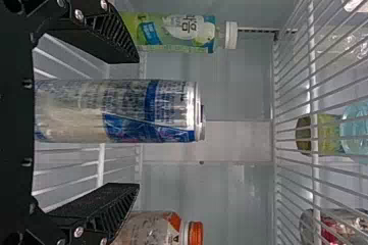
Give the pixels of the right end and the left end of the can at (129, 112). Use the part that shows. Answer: (204, 110) and (34, 114)
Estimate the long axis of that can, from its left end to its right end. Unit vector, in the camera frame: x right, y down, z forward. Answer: x=0.99, y=-0.02, z=-0.14
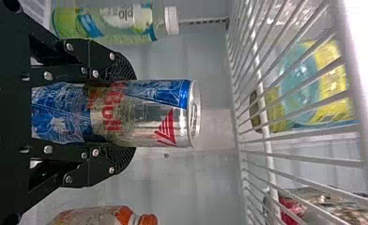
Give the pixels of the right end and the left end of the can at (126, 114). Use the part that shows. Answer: (200, 112) and (31, 117)
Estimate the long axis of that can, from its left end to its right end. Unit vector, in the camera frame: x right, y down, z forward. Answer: x=0.98, y=-0.03, z=-0.21
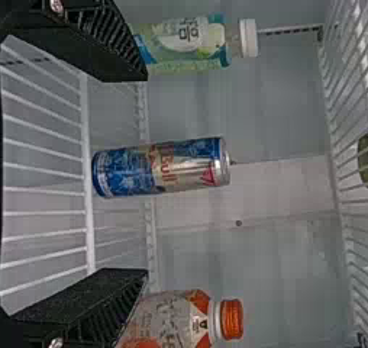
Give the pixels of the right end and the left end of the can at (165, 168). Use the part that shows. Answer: (229, 160) and (92, 177)
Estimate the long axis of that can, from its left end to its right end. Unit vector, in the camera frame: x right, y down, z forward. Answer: x=0.96, y=-0.12, z=-0.26
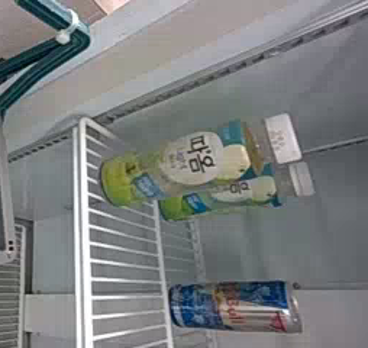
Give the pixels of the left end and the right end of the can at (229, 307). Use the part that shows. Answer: (170, 306) and (298, 308)
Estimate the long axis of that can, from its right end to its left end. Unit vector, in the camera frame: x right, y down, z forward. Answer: x=-0.91, y=0.25, z=0.32
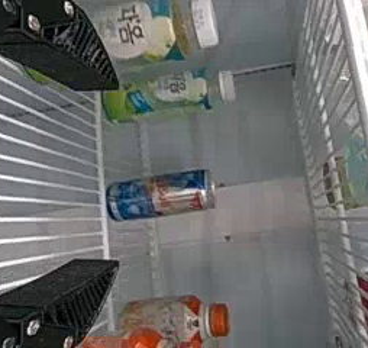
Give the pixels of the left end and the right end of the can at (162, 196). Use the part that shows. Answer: (107, 206) and (214, 186)
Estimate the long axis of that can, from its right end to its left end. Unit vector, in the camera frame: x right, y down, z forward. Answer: x=-0.94, y=0.19, z=0.27
